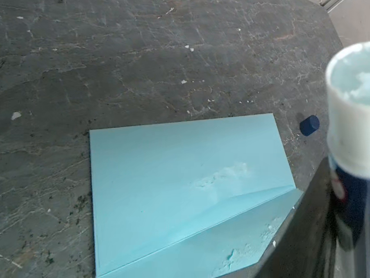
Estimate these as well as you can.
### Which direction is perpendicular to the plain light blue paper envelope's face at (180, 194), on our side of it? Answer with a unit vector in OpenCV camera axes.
x=0.47, y=-0.40, z=-0.79

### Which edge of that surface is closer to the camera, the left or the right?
Left

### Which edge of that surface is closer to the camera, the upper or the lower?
Lower

